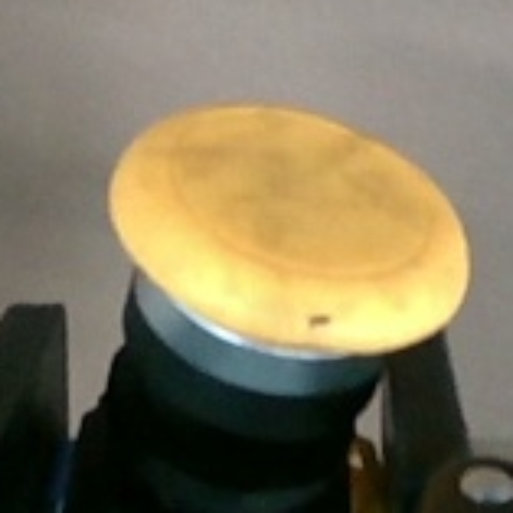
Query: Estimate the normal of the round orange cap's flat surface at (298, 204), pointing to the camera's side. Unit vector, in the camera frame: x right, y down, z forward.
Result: x=0.18, y=-0.75, z=-0.63
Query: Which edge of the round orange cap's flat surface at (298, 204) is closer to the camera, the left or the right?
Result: Left.
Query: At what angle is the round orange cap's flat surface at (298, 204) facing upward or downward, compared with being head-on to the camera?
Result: 52° up.
